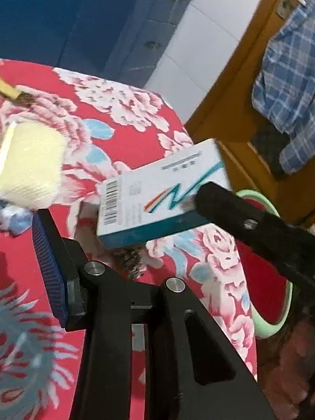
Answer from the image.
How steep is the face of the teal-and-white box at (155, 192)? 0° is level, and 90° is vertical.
53°

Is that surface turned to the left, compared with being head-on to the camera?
Yep

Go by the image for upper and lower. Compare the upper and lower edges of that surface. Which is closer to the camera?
The lower edge

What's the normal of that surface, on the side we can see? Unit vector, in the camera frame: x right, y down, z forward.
(-0.26, -0.52, -0.82)

